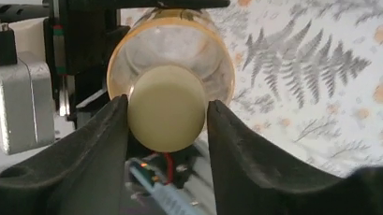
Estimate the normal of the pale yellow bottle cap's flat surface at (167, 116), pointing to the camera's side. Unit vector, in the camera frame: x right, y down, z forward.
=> [0.10, 0.31, -0.95]
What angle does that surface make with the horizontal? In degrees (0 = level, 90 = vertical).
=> 54 degrees
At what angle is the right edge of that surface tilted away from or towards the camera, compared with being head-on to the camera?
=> 2 degrees away from the camera
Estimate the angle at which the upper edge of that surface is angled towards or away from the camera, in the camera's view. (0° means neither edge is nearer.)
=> 19 degrees towards the camera
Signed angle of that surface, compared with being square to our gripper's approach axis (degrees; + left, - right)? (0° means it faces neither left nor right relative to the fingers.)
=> -4
